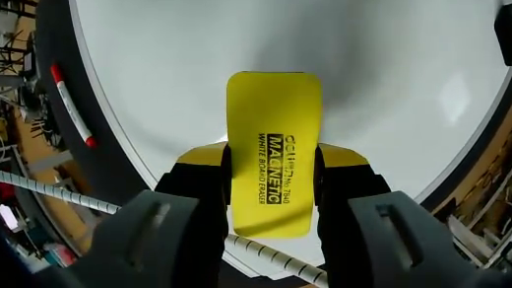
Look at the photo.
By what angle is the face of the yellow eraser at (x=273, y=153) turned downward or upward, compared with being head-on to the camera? downward by 21°
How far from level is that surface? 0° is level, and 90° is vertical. 4°
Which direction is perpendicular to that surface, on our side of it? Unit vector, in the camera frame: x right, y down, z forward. (-0.07, 0.32, -0.95)
